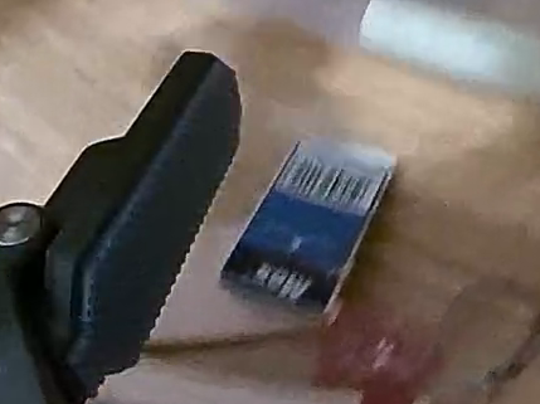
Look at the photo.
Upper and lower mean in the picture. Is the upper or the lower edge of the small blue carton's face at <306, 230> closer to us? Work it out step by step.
Normal (right, down, forward): [-0.10, -0.63, -0.77]
Result: lower
